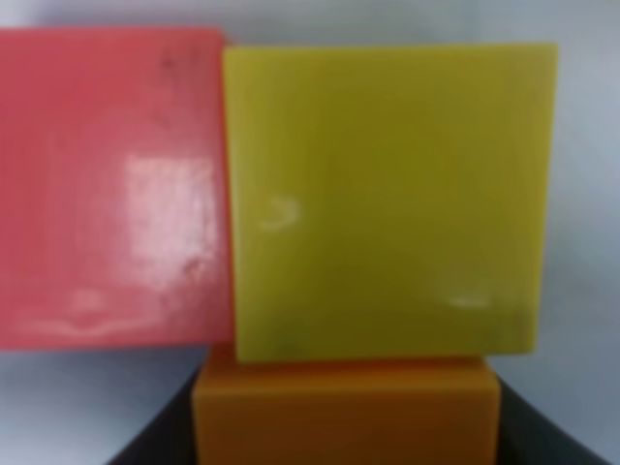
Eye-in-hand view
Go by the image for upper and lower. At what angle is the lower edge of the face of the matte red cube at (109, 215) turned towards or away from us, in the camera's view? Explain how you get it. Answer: Normal (right, down, forward): x=-0.10, y=0.14, z=-0.99
Result: 7° away
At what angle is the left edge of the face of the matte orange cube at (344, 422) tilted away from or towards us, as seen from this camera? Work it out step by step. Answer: Normal (right, down, forward): x=0.02, y=0.23, z=-0.97
Result: 5° towards
